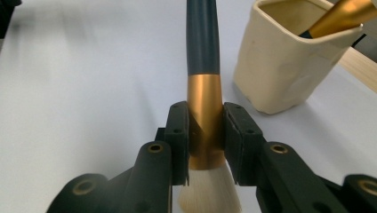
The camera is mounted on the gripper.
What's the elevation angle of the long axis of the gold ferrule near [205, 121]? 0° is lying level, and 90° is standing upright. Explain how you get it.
Ends: lower [206, 170]; upper [204, 74]
Axis, upper to lower (right, down, forward): x=0.03, y=0.99, z=0.12
Up: x=0.02, y=-0.62, z=-0.79
Result: 45 deg
